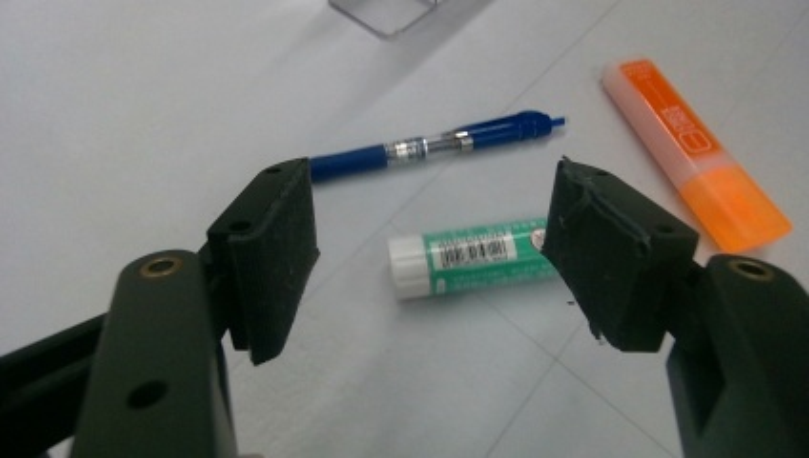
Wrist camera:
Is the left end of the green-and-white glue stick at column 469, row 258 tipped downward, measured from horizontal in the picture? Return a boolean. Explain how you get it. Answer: Ends: left column 391, row 269; right column 551, row 247
Result: True
